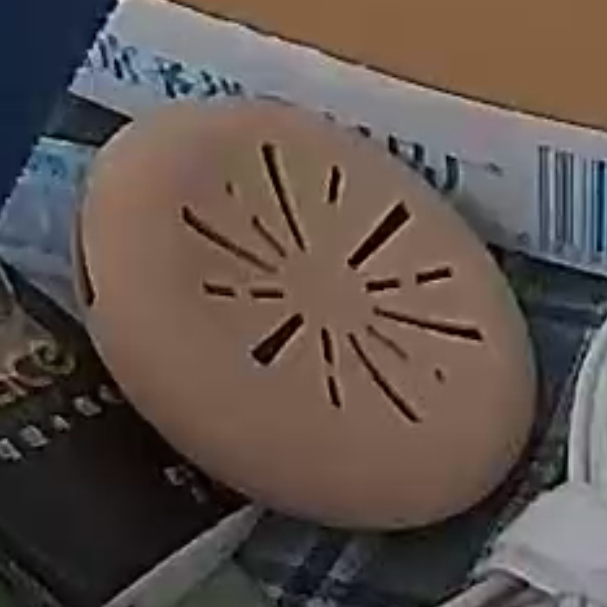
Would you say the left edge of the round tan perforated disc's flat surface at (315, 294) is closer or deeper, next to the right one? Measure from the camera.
Closer
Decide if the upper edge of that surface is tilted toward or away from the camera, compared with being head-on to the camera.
Away from the camera
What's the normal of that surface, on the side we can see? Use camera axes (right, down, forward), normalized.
x=0.46, y=-0.51, z=-0.72
